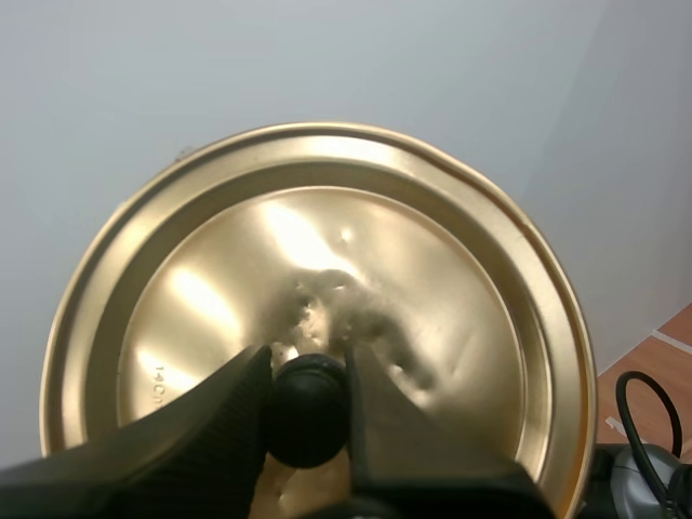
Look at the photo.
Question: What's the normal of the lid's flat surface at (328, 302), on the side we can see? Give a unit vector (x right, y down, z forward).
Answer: x=-0.04, y=-0.07, z=-1.00

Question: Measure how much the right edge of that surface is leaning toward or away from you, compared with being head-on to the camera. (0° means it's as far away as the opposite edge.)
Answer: 4° toward me.

